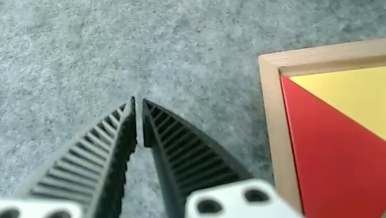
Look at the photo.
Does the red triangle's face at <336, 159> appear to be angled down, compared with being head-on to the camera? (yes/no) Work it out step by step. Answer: Normal (right, down, forward): (-0.25, -0.32, -0.91)
Result: No.
